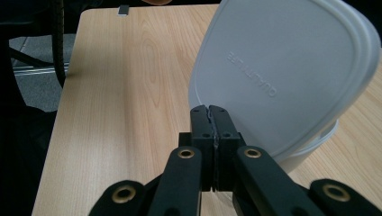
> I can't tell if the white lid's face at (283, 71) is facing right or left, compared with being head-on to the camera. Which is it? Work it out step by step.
Normal (right, down, forward): x=-0.78, y=0.05, z=-0.62
Result: left
